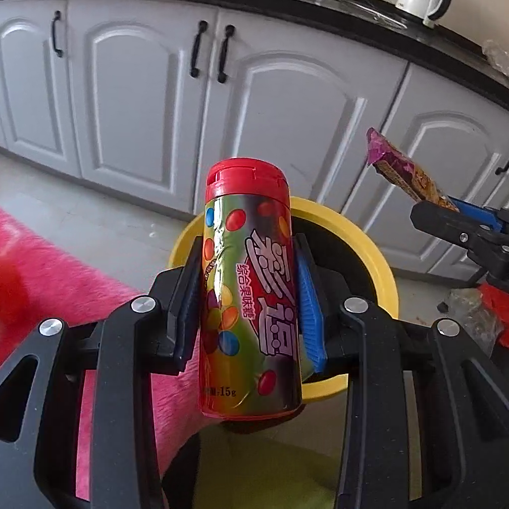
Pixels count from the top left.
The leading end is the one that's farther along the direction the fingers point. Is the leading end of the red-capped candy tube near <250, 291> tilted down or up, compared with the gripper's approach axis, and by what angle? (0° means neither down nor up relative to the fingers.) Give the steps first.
Ends: upper <250, 158>; lower <249, 421>
Axis, lower to upper (right, down, forward): (0.00, -0.95, 0.31)
Fingers: (-0.04, -0.50, 0.86)
Result: 42° up
